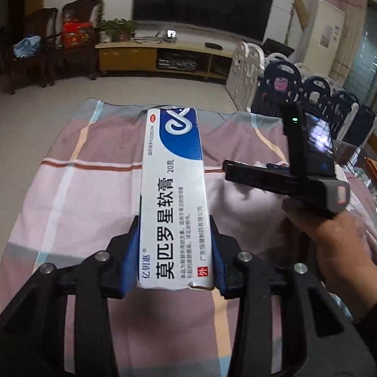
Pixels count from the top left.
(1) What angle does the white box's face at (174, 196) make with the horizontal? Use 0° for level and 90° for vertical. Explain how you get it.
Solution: Normal (right, down, forward): x=0.05, y=-0.46, z=-0.88
Up: x=0.18, y=-0.62, z=-0.76
Result: 13°
